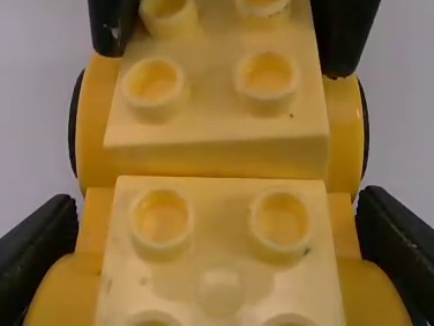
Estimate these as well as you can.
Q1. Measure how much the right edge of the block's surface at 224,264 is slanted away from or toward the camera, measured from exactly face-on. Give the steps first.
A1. Normal (right, down, forward): x=-0.02, y=-0.43, z=-0.90
Result: 1 degree toward the camera

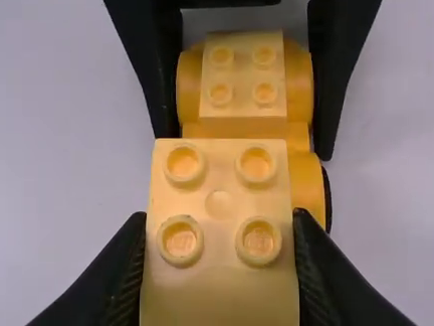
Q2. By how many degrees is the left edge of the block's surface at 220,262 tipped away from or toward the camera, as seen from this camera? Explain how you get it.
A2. Normal (right, down, forward): x=-0.02, y=-0.34, z=-0.94
Result: 1 degree away from the camera

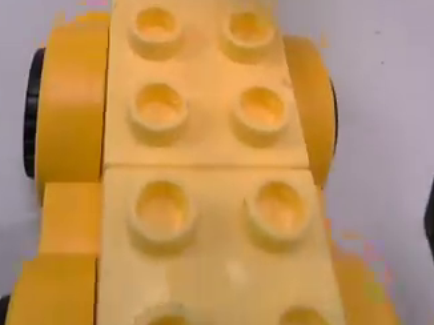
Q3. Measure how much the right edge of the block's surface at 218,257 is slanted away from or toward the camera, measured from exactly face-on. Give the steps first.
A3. Normal (right, down, forward): x=0.16, y=-0.45, z=-0.88
Result: 10 degrees away from the camera

